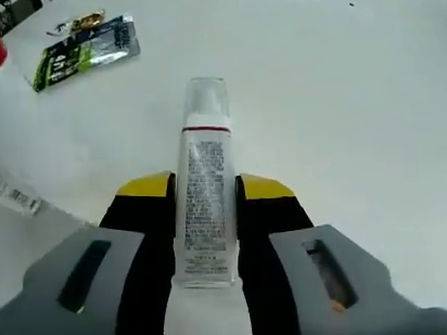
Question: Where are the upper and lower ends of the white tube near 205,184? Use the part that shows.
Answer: 205,78 and 205,287

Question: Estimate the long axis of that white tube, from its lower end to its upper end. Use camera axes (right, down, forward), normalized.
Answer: [-0.05, -0.90, 0.44]

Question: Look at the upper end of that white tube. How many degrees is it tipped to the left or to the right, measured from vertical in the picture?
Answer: 0°

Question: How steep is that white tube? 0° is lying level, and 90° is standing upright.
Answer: 2°

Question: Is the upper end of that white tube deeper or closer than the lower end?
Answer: deeper

